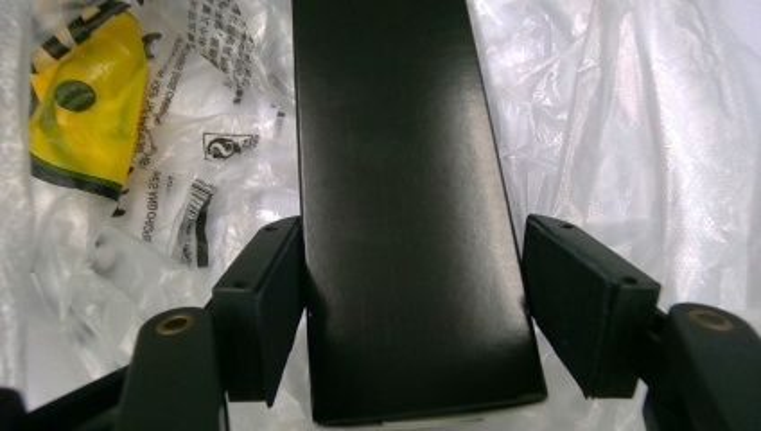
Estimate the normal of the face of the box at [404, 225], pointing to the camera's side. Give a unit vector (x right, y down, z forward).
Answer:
x=-0.02, y=-0.26, z=-0.97
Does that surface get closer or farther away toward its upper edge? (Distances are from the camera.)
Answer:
Farther away.
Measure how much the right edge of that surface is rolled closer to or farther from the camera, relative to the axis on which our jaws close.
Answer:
Closer to the camera by 2°.
